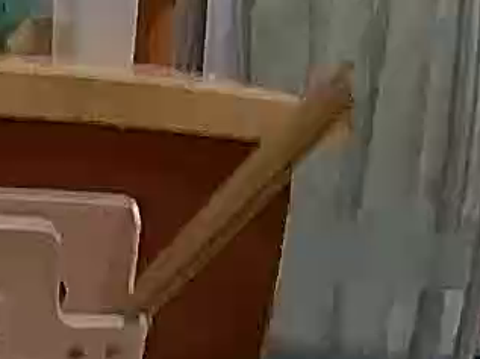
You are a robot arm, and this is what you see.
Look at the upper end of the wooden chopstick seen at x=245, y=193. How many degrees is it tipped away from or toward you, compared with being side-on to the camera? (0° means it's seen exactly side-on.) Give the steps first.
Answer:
Ends: upper x=354, y=74; lower x=132, y=311
Axis, lower to upper (right, down, forward): (0.67, -0.70, -0.27)
Result: 16 deg toward
